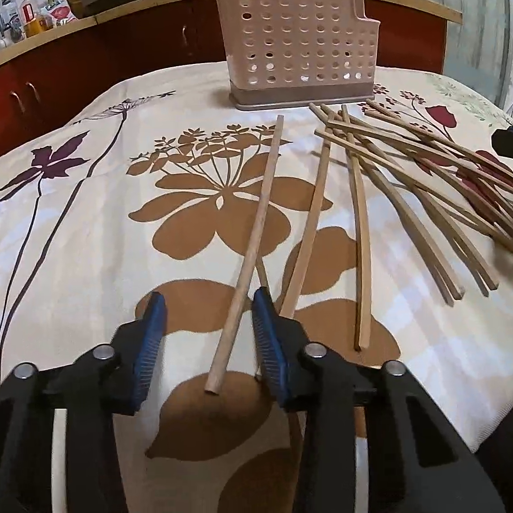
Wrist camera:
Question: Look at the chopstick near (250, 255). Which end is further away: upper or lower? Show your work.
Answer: Ends: upper (281, 115); lower (210, 393)
Axis, lower to upper (right, down, forward): (0.18, -0.78, 0.60)
Result: the upper end

